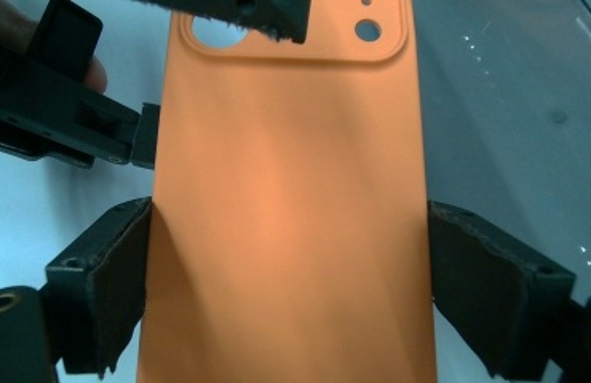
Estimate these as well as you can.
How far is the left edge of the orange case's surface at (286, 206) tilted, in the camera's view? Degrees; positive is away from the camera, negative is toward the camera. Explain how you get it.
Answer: Normal (right, down, forward): [0.11, -0.15, -0.98]
Result: -5
